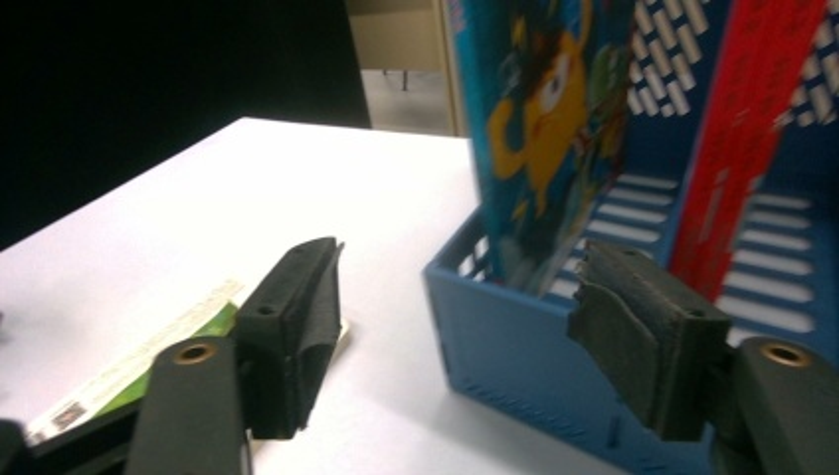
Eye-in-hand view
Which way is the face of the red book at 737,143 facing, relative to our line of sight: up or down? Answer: down
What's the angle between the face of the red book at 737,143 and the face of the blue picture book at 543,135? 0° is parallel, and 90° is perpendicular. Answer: 88 deg
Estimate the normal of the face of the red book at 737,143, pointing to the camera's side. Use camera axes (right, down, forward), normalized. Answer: x=-0.61, y=0.57, z=-0.56
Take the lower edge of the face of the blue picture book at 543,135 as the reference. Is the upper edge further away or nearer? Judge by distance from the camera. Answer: nearer
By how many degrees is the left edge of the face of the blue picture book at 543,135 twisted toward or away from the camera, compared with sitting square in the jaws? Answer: toward the camera by 52 deg
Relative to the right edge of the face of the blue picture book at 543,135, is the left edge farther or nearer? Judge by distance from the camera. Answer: nearer
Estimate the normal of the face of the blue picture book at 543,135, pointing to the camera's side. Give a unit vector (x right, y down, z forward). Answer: x=0.79, y=0.22, z=-0.57
